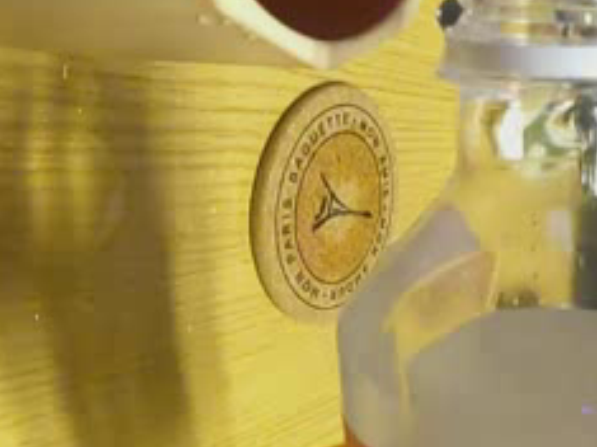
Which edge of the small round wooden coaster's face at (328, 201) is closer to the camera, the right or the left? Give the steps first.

Normal (right, down, forward): x=0.78, y=0.06, z=-0.62
Result: the left edge

